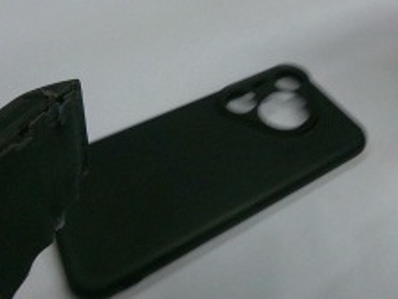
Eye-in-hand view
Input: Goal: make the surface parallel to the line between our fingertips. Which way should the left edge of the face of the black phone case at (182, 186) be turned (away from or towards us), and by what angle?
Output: Turn it 3 degrees away from us.
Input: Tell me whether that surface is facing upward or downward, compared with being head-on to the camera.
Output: Up.
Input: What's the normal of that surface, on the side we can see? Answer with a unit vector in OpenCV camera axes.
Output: x=-0.03, y=-0.59, z=-0.81
